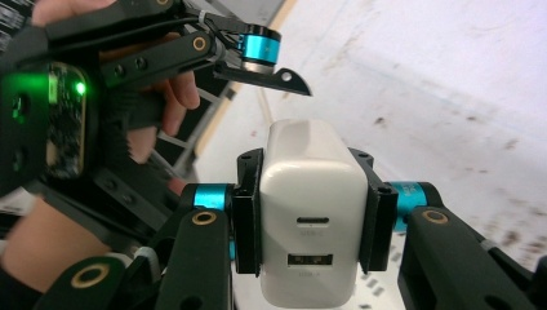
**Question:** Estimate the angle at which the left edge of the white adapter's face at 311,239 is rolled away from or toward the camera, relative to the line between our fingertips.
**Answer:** away by 1 degree

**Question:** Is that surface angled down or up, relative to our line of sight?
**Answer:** down

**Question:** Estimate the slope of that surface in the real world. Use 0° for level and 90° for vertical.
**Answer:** 62 degrees

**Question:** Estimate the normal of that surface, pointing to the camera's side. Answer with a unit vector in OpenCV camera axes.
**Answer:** (-0.01, 0.29, -0.96)

